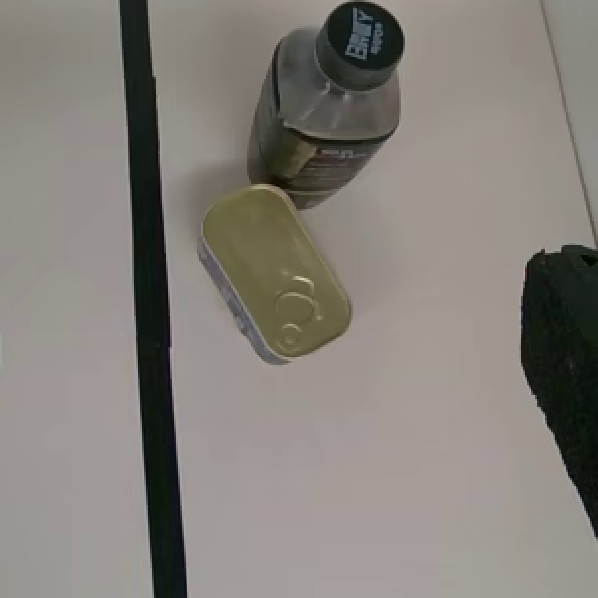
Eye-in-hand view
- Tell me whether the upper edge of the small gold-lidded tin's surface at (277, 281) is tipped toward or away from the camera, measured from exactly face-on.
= away
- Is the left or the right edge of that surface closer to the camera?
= left
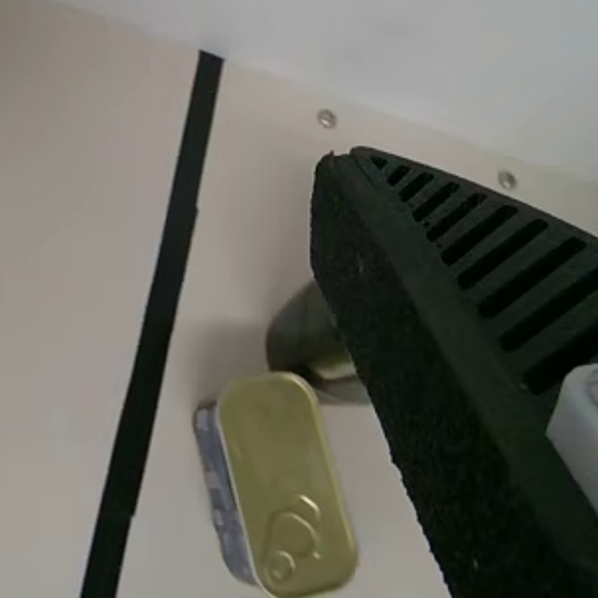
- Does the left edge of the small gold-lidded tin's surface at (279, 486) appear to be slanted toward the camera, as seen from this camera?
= yes
